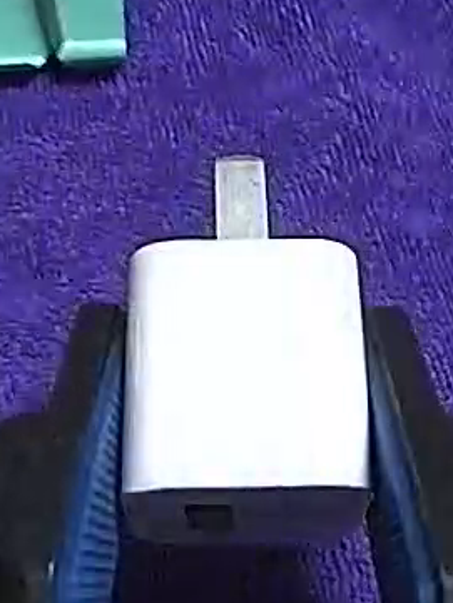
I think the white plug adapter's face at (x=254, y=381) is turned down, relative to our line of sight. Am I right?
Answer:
no
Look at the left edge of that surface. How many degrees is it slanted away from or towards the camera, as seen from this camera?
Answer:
2 deg towards
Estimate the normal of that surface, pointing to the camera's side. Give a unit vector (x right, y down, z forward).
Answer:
x=0.00, y=-0.39, z=-0.92
